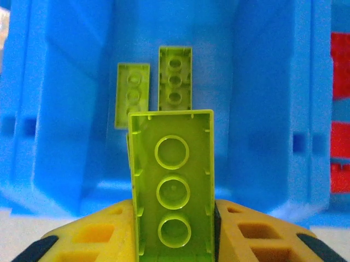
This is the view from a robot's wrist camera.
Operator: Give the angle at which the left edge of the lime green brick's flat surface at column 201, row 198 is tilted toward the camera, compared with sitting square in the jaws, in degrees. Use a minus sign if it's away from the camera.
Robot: 0
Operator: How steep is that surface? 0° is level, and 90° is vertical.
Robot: 5 deg
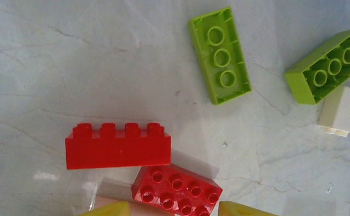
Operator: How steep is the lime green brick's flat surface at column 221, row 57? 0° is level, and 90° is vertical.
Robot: 1 deg
